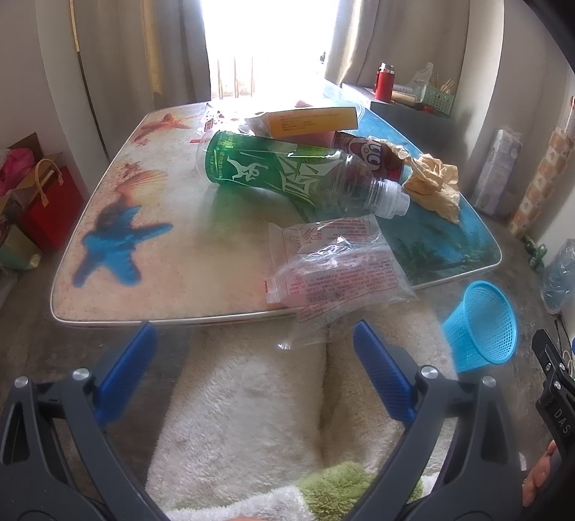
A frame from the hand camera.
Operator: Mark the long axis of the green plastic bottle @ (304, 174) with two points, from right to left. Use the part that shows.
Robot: (407, 207) and (197, 151)
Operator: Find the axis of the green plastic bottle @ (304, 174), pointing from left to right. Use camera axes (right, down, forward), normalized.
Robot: x=0.96, y=0.29, z=-0.04
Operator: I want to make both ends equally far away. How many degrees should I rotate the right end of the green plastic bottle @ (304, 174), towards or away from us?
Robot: Turn it away from us by 4°
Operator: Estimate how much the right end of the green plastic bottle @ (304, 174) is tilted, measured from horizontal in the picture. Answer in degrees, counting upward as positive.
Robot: -15
